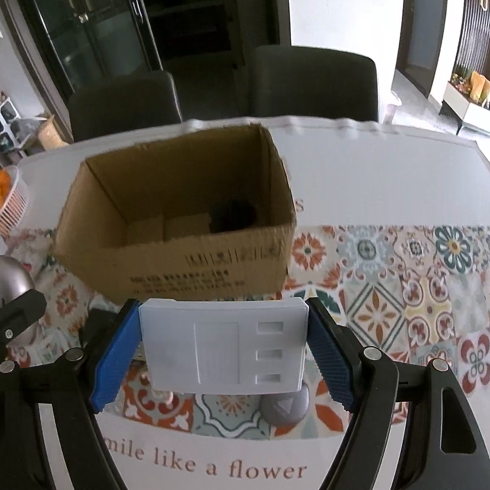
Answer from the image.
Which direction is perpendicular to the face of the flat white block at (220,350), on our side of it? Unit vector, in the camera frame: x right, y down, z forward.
(0.02, 0.10, -0.99)
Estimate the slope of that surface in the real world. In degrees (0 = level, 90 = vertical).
37°
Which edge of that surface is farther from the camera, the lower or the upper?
the lower edge
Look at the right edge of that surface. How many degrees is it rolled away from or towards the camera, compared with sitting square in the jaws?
towards the camera by 4°
